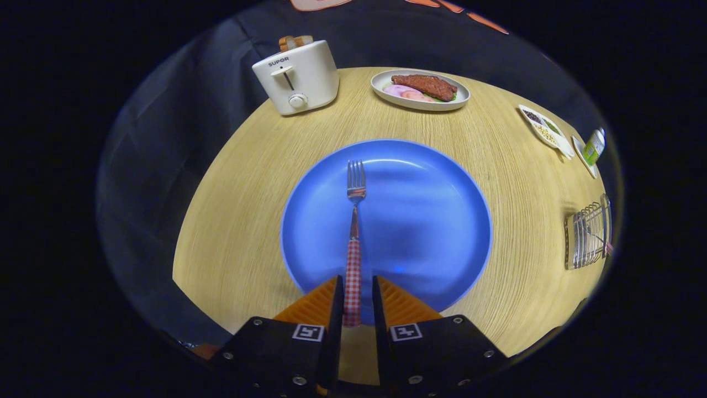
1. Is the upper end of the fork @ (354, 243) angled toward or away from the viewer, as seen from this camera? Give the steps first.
Ends: upper (357, 159); lower (351, 326)
Axis, lower to upper (right, down, forward): x=0.04, y=-0.75, z=0.66
Result: Away.
